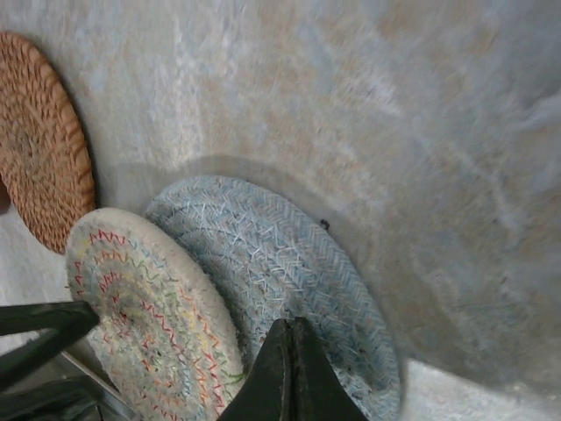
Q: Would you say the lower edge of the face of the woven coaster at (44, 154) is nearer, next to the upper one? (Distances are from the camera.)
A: no
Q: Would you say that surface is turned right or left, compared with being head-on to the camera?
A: left
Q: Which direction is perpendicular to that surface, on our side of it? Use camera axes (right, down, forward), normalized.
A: x=-0.58, y=0.27, z=-0.76
